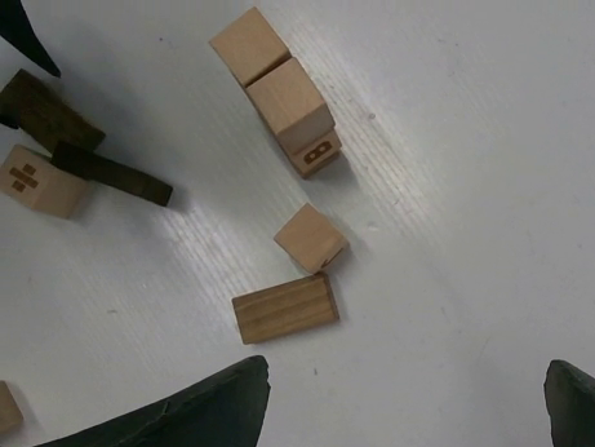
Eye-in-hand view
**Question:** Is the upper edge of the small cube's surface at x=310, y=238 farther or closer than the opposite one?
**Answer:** farther

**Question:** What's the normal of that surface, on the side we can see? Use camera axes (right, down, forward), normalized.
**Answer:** [-0.24, -0.18, -0.95]

